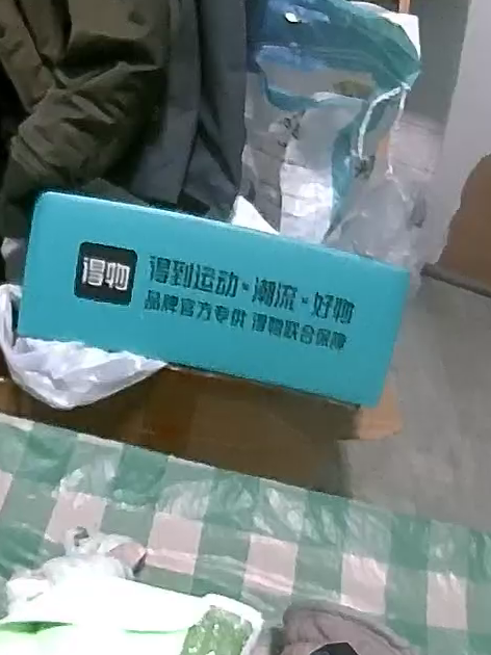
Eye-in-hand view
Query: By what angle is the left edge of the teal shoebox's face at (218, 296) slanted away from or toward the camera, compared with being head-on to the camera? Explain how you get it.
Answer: Normal (right, down, forward): [0.08, 0.24, -0.97]
Result: 3° toward
